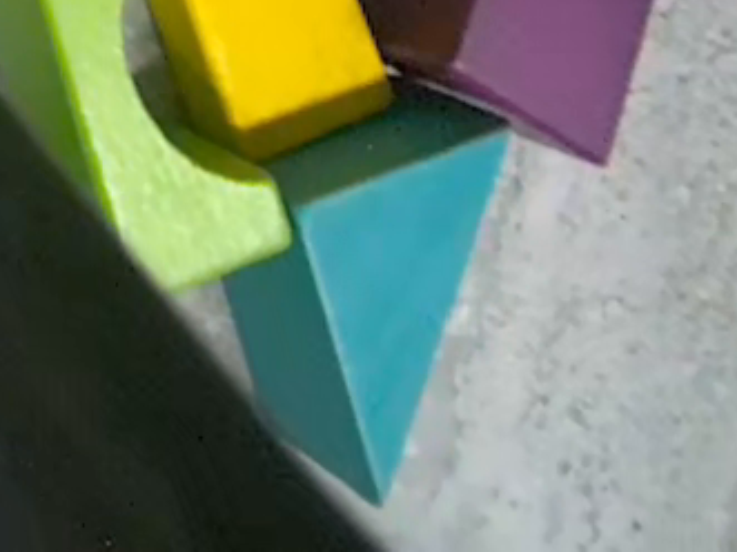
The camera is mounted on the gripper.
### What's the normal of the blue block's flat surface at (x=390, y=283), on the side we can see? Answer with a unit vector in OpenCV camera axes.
(0.57, 0.27, -0.77)

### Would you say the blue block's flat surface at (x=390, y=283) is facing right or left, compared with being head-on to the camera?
right

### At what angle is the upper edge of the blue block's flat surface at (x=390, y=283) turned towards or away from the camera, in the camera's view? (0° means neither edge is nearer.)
towards by 20°

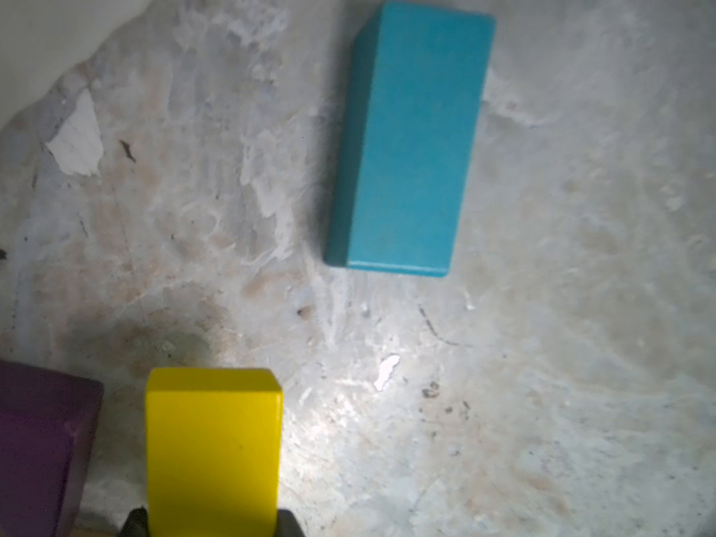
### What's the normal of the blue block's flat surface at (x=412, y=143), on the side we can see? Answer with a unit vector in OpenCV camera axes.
(0.45, 0.05, -0.89)

